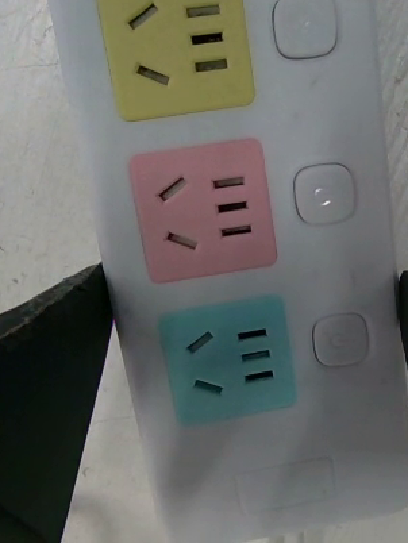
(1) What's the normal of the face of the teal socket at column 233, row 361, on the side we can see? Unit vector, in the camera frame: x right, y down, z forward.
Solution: x=-0.05, y=0.29, z=-0.95
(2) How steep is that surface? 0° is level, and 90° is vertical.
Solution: 7°
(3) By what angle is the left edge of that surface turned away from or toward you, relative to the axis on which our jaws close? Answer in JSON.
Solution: {"direction": "toward", "degrees": 5}
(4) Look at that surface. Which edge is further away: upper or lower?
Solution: The lower edge
